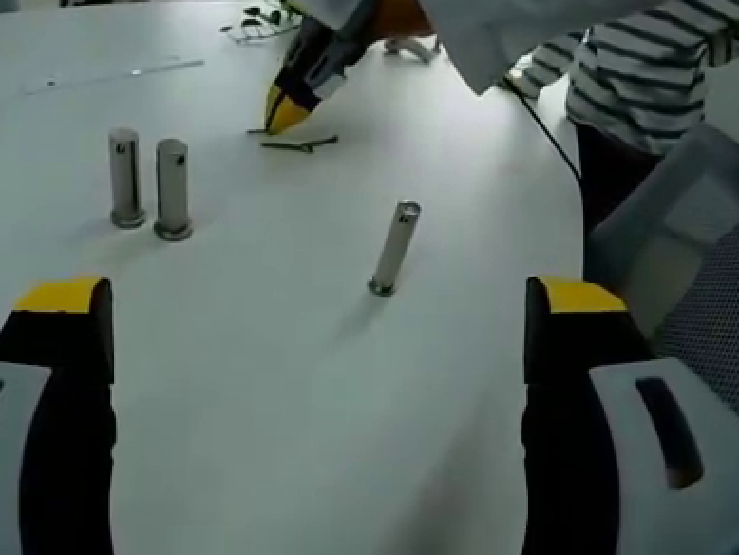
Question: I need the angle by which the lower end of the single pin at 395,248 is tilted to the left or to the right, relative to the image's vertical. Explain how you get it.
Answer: Ends: lower 377,295; upper 411,200
Result: 20 degrees left

